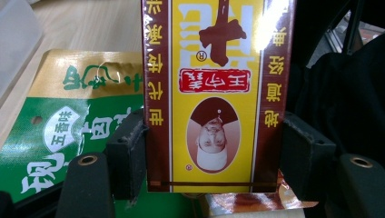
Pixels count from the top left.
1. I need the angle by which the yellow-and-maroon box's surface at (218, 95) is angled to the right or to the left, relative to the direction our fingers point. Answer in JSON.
{"direction": "left", "degrees": 1}
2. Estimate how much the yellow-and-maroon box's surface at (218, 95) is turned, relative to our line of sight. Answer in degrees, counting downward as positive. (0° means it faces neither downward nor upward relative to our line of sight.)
7
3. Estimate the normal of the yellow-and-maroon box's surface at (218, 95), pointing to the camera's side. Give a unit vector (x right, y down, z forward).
(-0.02, 0.19, -0.98)
